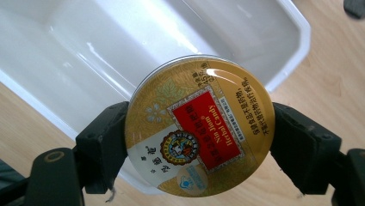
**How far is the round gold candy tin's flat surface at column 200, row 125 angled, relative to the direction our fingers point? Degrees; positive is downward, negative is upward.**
-2

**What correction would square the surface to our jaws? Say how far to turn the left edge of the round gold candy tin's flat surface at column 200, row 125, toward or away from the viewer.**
Turn it 3 degrees away from the viewer.

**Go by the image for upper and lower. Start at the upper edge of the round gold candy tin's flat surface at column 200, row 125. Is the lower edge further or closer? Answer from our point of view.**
Further.

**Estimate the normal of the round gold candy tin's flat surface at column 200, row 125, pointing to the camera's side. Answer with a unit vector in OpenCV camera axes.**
(0.07, 0.27, -0.96)

